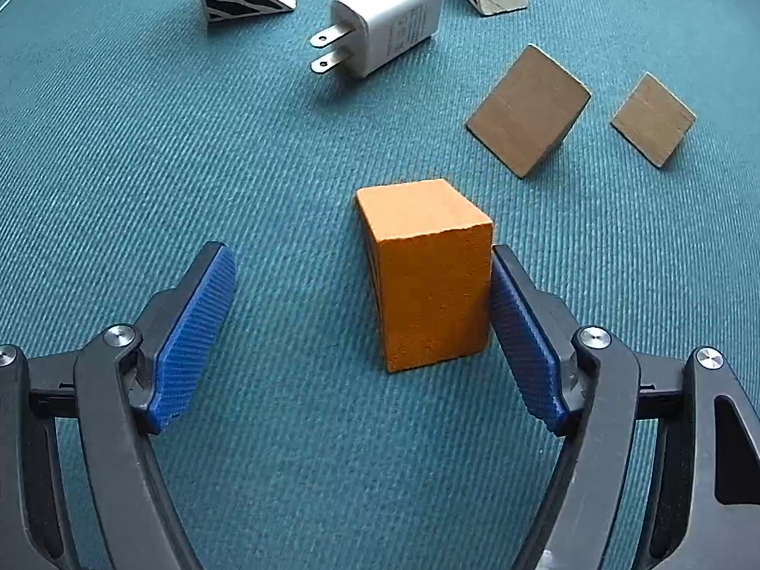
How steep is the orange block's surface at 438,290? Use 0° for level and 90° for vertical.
46 degrees.
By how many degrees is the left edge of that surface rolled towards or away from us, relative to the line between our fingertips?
Towards by 7 degrees.
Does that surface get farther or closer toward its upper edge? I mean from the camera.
Closer.
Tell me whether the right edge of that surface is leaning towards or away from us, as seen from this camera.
Away.
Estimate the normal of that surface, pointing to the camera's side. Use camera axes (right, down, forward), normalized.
x=0.19, y=0.50, z=-0.84
